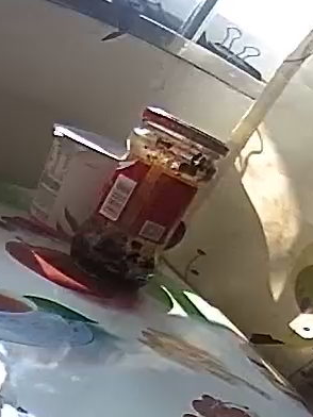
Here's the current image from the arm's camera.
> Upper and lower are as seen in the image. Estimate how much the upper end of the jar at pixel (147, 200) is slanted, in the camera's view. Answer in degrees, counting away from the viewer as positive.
-8
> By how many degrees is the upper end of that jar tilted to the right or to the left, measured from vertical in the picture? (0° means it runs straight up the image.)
28° right
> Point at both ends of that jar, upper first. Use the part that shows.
(189, 123) and (106, 278)
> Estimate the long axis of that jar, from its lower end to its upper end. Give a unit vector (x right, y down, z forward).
[0.44, -0.89, -0.14]
